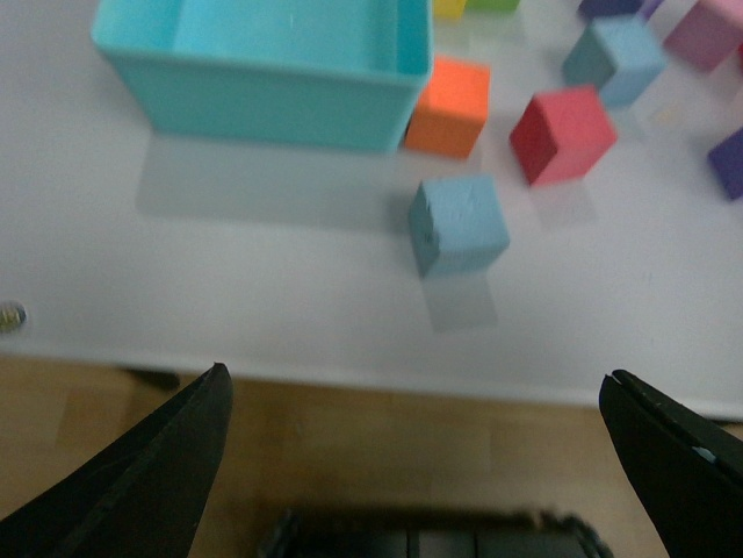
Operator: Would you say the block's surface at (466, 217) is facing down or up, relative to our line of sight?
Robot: up
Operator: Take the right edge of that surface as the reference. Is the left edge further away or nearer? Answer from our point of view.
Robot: nearer
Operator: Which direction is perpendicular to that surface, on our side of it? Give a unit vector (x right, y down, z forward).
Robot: (0.12, -0.38, -0.92)
